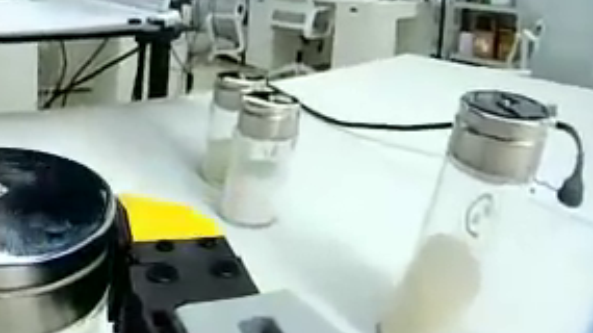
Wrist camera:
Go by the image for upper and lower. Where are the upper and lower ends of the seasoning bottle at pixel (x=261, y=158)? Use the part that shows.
(x=274, y=90) and (x=243, y=225)
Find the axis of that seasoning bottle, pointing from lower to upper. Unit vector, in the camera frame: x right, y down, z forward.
(0.20, -0.91, -0.35)
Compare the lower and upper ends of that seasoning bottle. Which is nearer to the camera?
The upper end
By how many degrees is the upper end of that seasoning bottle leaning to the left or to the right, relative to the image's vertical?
To the right by 13°
